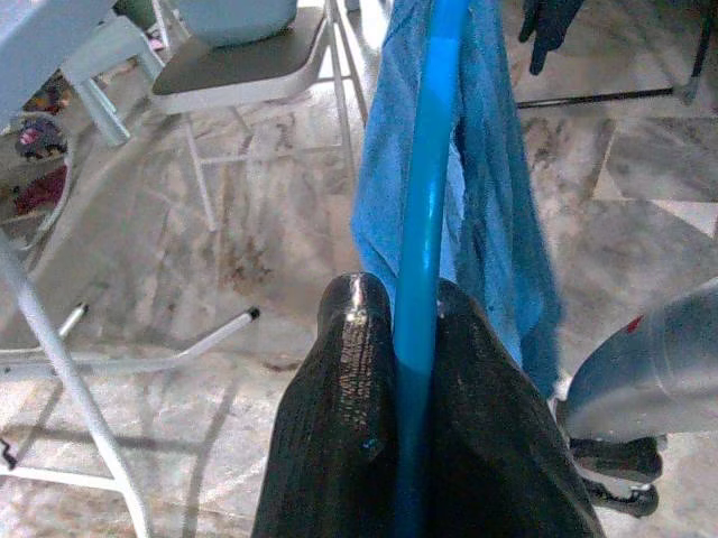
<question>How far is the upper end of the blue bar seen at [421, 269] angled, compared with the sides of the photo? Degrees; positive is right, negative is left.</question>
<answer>4</answer>
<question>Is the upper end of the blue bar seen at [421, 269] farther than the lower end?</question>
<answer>yes</answer>
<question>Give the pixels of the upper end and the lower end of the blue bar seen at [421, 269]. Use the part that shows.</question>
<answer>[441, 0] and [401, 537]</answer>
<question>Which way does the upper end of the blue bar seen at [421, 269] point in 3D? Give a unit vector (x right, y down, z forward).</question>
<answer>(0.12, -0.91, 0.40)</answer>
